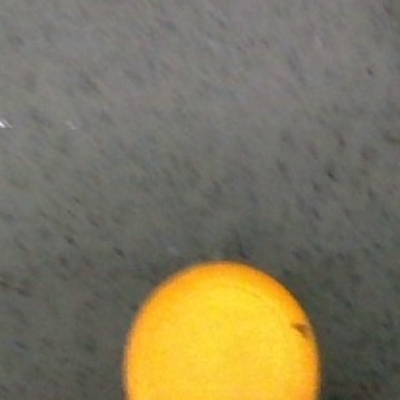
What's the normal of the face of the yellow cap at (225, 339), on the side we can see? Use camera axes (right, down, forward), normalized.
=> x=-0.04, y=-0.32, z=-0.95
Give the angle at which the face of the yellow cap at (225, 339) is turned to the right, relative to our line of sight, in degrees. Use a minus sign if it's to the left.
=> -1
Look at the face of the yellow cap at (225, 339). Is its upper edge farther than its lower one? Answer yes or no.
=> yes
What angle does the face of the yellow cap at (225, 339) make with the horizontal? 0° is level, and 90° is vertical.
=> 1 degree
